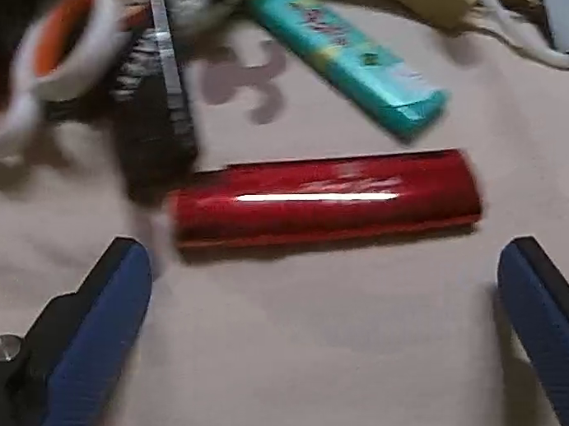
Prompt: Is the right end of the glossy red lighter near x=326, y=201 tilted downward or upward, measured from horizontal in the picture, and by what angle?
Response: Upward by 4°.

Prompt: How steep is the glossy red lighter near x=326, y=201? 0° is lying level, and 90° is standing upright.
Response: 2°.

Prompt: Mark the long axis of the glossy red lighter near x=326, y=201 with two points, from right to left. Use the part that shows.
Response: x=479, y=187 and x=172, y=210

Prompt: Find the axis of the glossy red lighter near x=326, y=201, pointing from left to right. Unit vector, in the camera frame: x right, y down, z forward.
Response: x=1.00, y=-0.07, z=0.07

